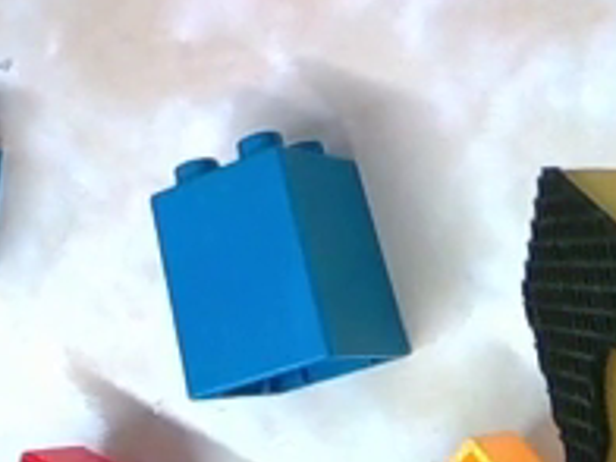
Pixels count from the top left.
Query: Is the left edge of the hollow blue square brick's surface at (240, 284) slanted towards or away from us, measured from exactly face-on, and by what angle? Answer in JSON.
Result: {"direction": "away", "degrees": 34}
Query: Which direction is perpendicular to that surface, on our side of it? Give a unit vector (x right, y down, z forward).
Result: (-0.51, -0.05, -0.86)
